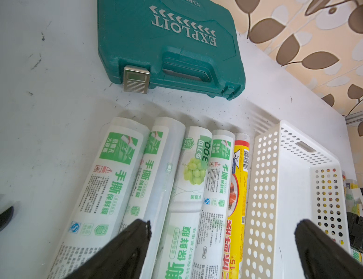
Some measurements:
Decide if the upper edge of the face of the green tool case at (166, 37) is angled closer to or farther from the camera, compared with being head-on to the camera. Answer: farther
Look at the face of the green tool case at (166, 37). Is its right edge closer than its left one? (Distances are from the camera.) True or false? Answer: false
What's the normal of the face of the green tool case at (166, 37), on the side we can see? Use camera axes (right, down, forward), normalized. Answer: (0.31, -0.25, -0.92)
